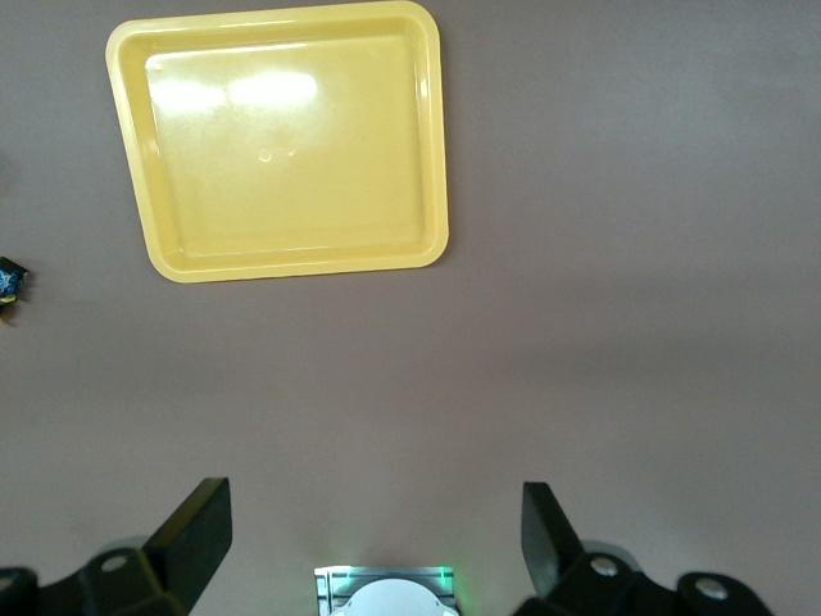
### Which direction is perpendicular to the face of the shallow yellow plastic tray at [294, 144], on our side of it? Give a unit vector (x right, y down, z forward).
(0.00, 0.28, -0.96)

